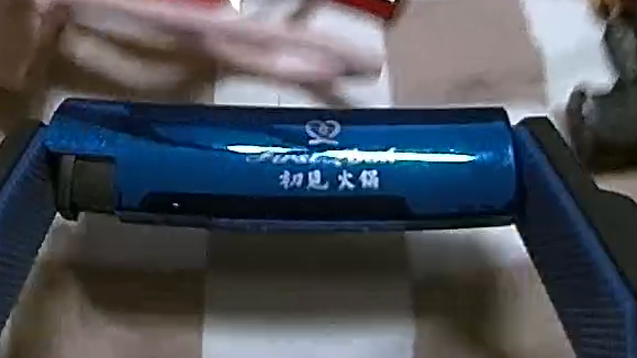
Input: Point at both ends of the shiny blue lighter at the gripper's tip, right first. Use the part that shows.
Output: column 517, row 164 and column 39, row 157
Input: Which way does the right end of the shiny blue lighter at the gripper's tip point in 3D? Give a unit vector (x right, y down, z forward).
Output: [1.00, 0.01, 0.06]
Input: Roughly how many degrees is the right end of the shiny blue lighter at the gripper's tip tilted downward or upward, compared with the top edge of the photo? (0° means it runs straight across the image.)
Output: down by 1 deg
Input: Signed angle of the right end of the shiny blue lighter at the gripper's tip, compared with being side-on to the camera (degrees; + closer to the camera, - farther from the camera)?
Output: 0
